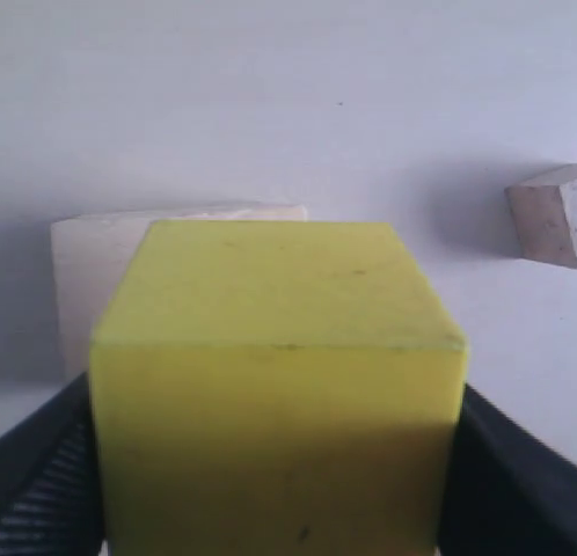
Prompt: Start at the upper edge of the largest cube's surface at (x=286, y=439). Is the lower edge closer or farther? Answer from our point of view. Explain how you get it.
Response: Normal (right, down, forward): x=0.07, y=0.40, z=-0.91
Result: Farther.

